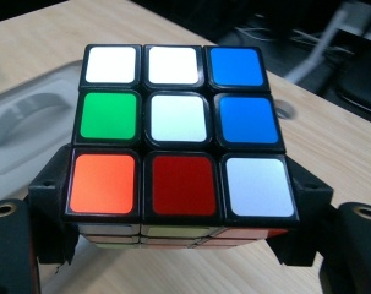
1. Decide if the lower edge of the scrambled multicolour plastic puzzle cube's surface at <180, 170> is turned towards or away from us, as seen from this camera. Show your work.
Normal (right, down, forward): [0.16, -0.42, -0.89]
Result: Towards
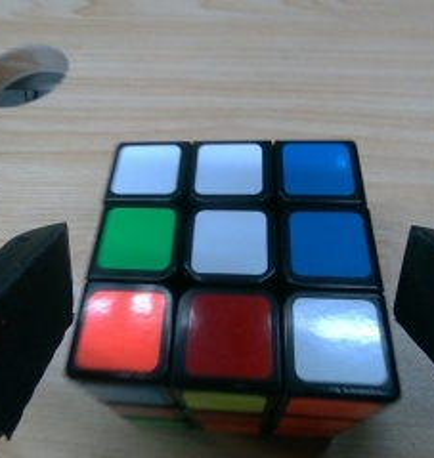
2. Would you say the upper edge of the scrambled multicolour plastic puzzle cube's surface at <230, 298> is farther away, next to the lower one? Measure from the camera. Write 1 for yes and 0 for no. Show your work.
Normal (right, down, forward): [-0.05, -0.58, -0.81]
Result: 1
